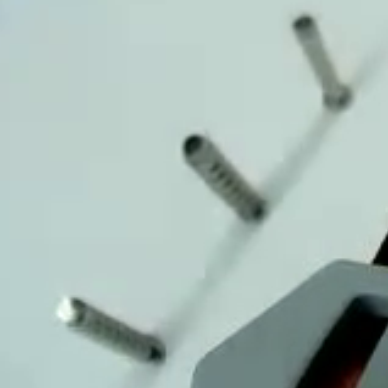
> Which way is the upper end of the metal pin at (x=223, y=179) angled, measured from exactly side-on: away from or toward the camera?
toward
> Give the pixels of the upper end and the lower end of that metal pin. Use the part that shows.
(x=188, y=138) and (x=260, y=217)
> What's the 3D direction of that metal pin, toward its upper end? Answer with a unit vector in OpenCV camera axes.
x=-0.48, y=-0.45, z=-0.75
